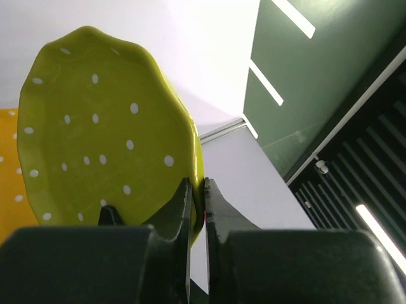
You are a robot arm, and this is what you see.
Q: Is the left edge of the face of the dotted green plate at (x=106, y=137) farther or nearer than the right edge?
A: Farther.
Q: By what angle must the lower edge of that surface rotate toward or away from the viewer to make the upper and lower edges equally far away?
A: Turn it toward the viewer by 6 degrees.
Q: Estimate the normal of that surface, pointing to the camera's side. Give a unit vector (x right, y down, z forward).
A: x=-0.49, y=0.10, z=-0.87
